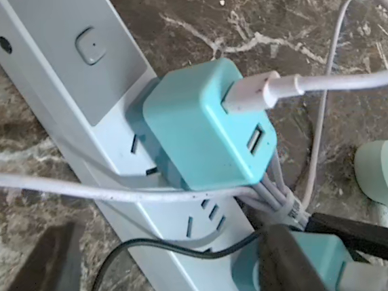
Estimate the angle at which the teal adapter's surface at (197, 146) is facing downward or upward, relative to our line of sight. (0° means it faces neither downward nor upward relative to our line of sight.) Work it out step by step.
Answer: Normal (right, down, forward): [-0.34, 0.68, -0.65]
Result: downward by 46°
